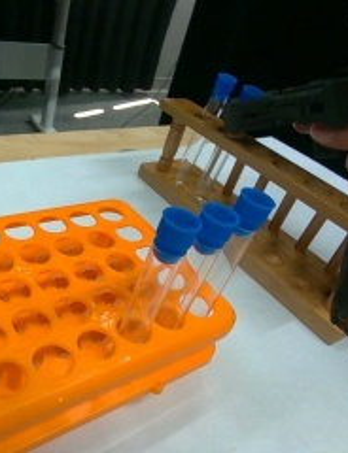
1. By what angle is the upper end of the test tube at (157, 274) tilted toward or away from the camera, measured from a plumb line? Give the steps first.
Ends: upper (185, 209); lower (129, 340)
Axis, lower to upper (right, down, forward): [0.31, -0.78, -0.55]
Up: [0.30, -0.79, -0.54]
Result: 1 degree toward the camera
